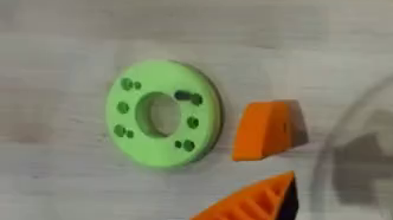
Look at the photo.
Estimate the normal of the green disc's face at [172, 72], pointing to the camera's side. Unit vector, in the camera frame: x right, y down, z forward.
(-0.40, 0.00, -0.91)
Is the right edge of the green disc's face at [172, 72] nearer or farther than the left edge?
nearer
